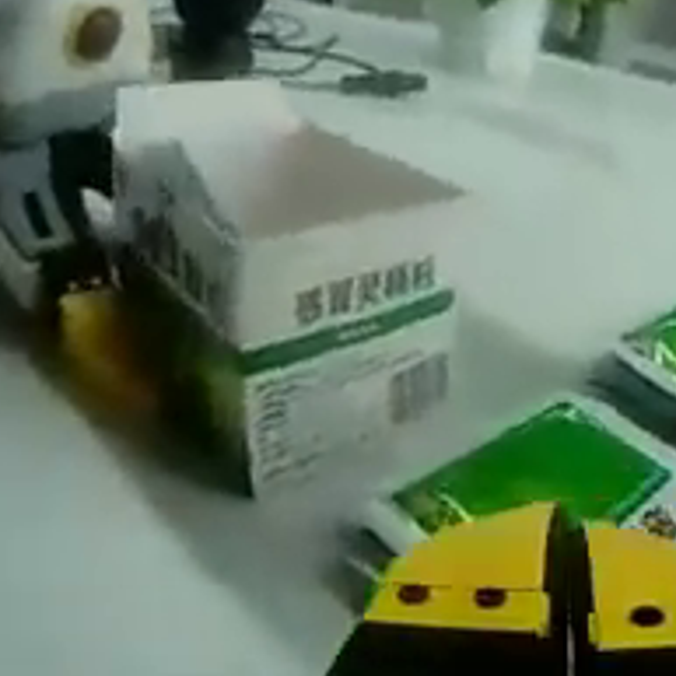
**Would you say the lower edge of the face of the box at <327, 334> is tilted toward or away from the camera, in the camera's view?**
away from the camera

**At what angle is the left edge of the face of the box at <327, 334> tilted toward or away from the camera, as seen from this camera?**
38 degrees toward the camera

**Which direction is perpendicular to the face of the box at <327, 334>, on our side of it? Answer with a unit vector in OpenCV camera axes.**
[0.58, 0.41, -0.71]

